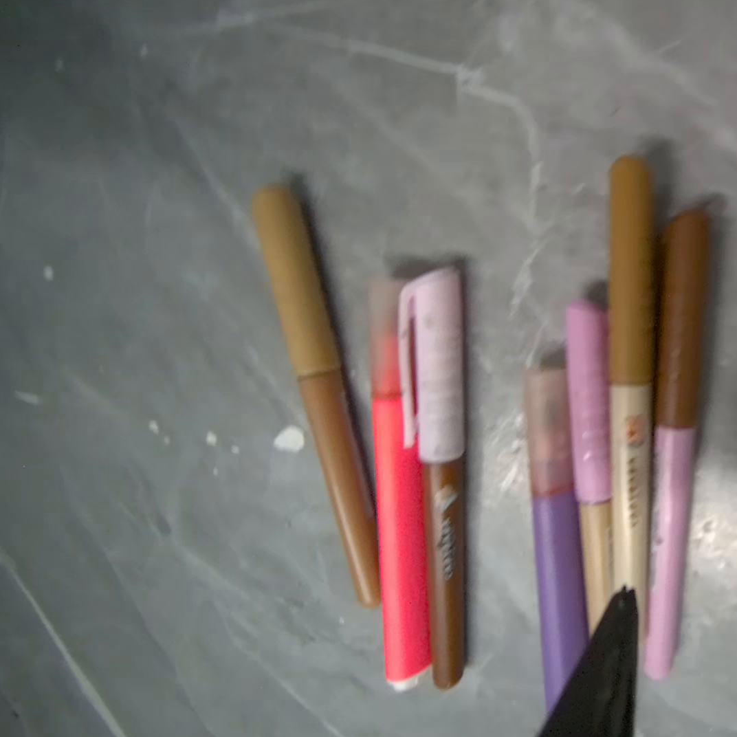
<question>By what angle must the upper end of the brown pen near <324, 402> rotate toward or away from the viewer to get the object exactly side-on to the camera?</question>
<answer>turn it away from the viewer by 4°</answer>
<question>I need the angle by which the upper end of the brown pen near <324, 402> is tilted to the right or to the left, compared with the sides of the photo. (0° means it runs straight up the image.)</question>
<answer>left by 14°</answer>
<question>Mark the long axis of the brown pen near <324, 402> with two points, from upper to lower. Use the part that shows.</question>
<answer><271, 185> and <375, 606></answer>
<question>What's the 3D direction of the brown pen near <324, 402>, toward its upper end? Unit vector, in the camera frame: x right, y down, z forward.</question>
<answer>x=-0.21, y=-0.98, z=-0.03</answer>
